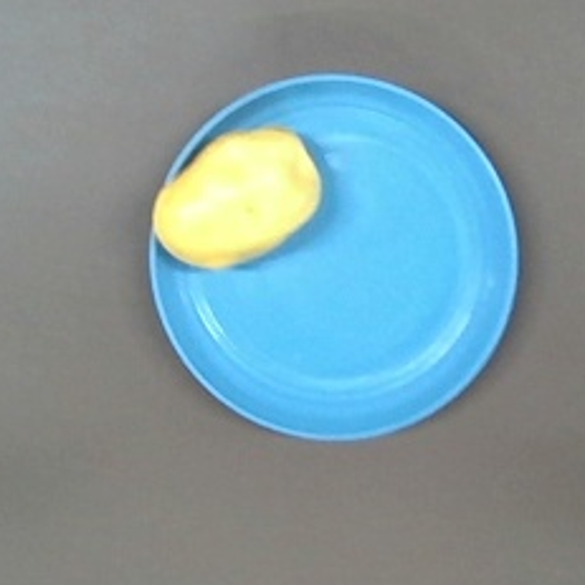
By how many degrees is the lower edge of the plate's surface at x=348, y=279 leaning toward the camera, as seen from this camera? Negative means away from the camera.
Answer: -6
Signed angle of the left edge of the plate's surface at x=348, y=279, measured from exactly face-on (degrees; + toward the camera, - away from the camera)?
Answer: -3
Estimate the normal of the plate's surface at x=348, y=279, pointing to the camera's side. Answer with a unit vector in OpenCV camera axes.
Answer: (-0.11, 0.11, -0.99)
